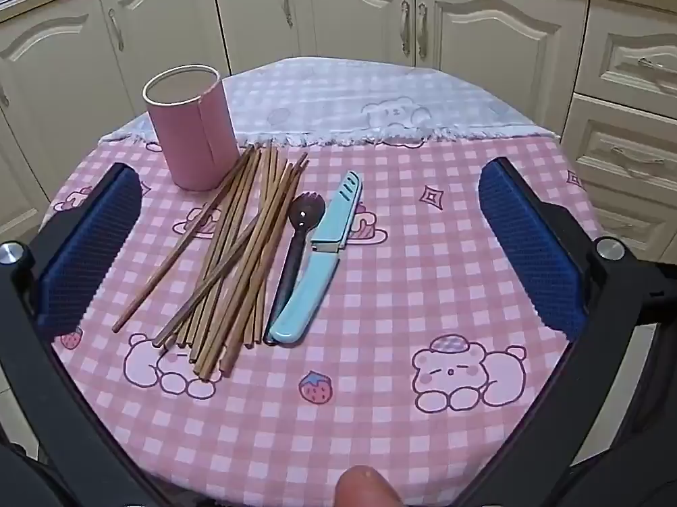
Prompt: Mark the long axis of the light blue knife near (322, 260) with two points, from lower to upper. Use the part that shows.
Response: (285, 345) and (356, 172)

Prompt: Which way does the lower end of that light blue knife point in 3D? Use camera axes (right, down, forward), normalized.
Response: [-0.27, 0.76, -0.59]

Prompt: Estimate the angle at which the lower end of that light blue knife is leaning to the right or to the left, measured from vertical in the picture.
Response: to the left by 22 deg

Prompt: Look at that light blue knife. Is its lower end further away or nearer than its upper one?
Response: nearer

